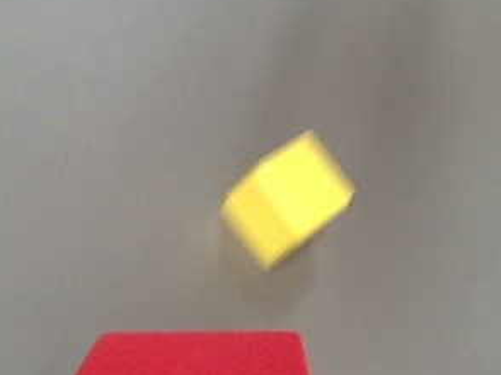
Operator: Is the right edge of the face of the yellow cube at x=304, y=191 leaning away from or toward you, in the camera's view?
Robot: Away
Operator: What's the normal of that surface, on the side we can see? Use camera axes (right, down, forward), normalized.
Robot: [0.43, -0.38, -0.82]
